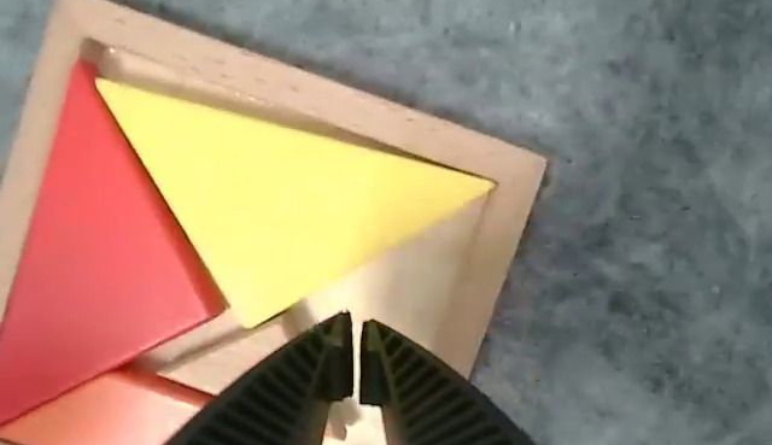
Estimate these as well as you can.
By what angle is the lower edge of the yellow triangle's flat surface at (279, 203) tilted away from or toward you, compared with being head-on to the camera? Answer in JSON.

{"direction": "none", "degrees": 0}

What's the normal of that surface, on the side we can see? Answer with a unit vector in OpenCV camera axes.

[-0.01, 0.04, -1.00]

